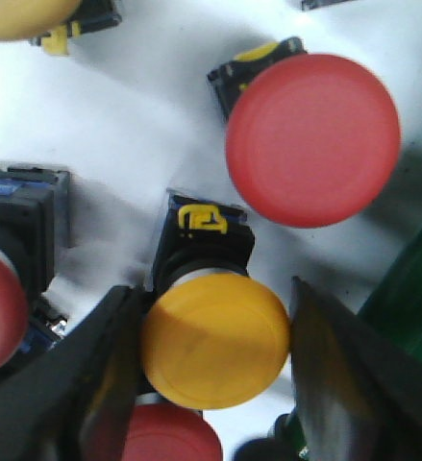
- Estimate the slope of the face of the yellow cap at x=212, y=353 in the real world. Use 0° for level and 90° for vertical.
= 8°
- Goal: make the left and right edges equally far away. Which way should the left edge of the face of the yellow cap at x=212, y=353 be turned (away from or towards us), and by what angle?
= turn it away from us by 7°
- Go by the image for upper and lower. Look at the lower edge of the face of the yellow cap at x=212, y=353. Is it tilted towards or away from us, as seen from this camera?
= away
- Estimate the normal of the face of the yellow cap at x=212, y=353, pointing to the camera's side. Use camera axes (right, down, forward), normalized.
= [0.11, 0.25, -0.96]
